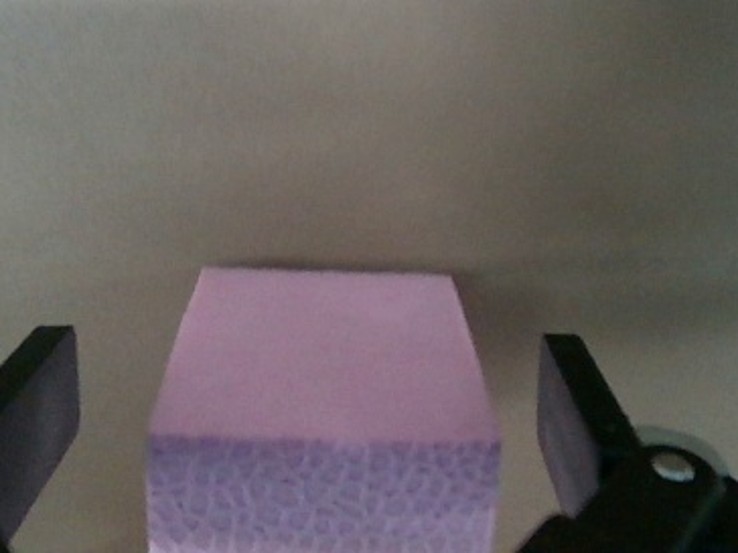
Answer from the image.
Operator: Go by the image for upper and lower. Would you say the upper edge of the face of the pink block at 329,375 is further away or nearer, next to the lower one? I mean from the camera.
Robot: Further away
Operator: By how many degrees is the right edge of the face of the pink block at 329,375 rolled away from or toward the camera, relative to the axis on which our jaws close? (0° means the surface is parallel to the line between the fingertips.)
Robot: Away by 4 degrees
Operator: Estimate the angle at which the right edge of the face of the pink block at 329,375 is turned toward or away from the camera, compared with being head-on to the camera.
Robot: Away by 4 degrees
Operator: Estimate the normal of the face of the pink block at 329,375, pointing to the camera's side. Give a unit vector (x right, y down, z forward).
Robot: (0.05, -0.89, -0.46)
